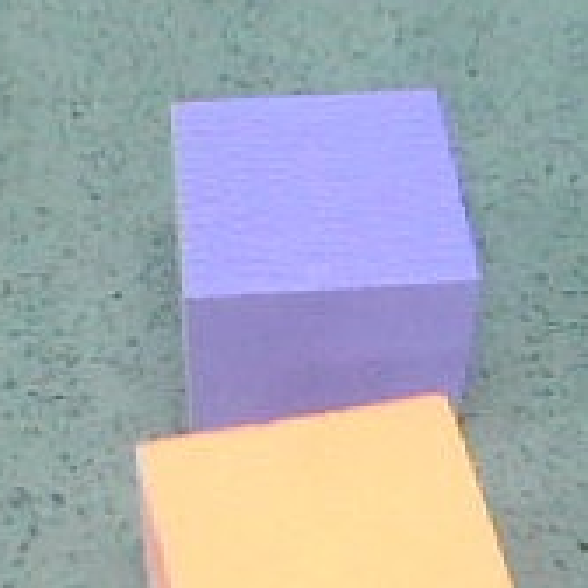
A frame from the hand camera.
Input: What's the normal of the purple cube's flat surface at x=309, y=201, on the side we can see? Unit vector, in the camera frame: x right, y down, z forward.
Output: (0.03, -0.68, -0.73)
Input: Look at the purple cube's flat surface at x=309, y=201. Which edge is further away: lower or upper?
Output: upper
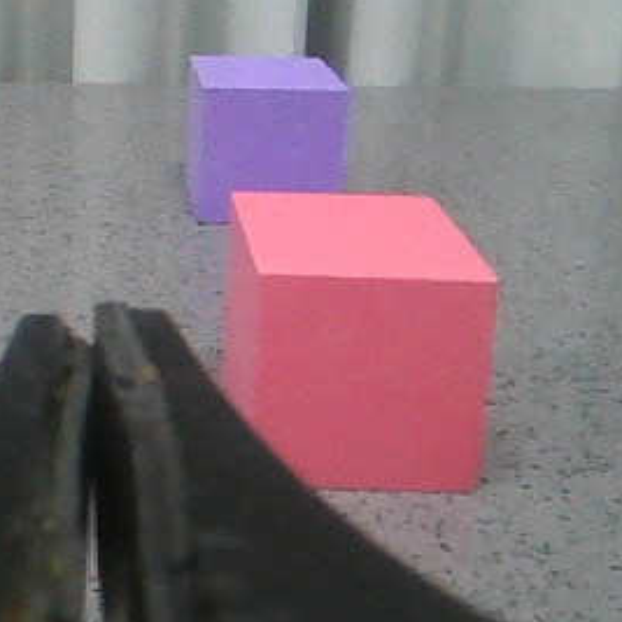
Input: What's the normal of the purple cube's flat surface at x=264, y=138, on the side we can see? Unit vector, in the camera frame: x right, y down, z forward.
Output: (0.21, 0.46, -0.86)
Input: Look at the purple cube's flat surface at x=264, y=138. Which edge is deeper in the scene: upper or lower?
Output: lower
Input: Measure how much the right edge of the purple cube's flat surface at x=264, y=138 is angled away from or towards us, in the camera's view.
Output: 11° away
